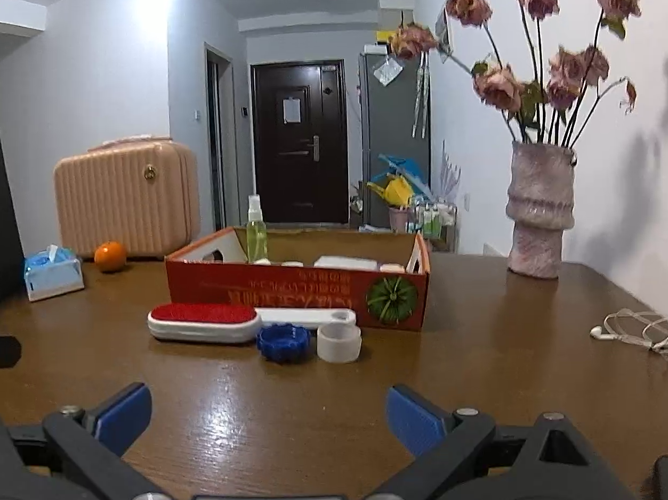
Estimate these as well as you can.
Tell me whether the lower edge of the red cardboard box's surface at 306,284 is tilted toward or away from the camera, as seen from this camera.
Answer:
away
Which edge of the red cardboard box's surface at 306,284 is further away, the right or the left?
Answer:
left
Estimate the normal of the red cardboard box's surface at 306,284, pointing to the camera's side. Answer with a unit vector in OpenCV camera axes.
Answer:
x=-0.16, y=0.26, z=-0.95
